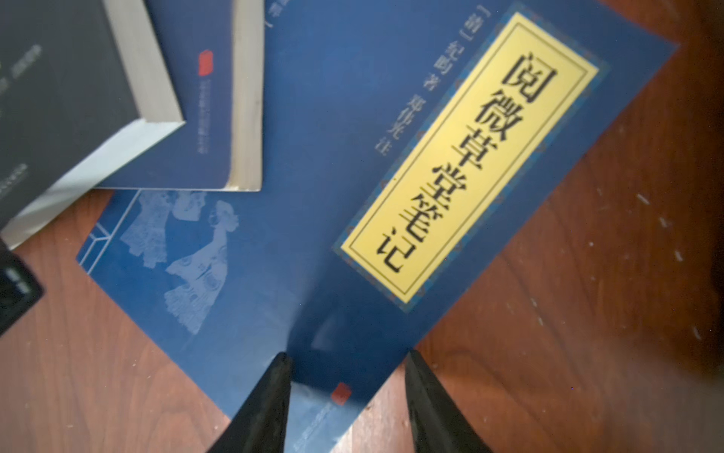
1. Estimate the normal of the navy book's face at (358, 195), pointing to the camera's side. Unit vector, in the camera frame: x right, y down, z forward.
[-0.10, 0.07, -0.99]
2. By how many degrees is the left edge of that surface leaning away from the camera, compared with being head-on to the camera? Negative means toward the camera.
6
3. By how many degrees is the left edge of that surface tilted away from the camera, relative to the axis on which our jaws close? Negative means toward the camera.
7
